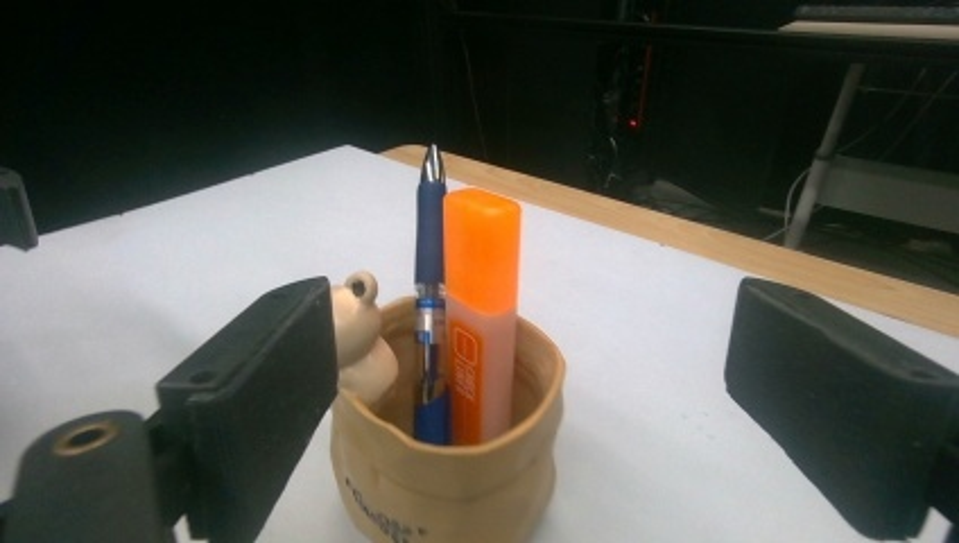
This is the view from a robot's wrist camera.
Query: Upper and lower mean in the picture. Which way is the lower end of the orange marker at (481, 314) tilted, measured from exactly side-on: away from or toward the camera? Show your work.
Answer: Ends: lower (479, 444); upper (483, 188)
Axis, upper to lower (right, down, forward): (-0.01, 0.92, 0.40)
Result: Away
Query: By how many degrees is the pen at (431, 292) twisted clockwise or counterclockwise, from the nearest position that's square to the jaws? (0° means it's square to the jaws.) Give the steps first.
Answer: Ends: upper (430, 143); lower (433, 445)
Axis, lower to upper (right, down, forward): (-0.02, -0.99, 0.10)
Fingers: (0.00, -0.31, 0.95)
Result: 1 degree counterclockwise
